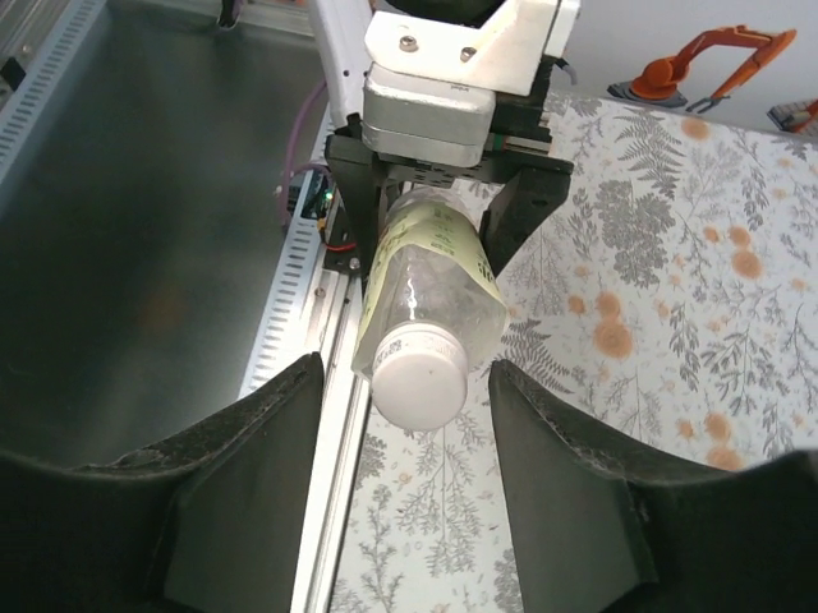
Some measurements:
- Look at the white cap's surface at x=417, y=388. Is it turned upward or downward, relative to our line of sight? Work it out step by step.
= Normal (right, down, forward): [0.04, 0.39, -0.92]
Result: Downward.
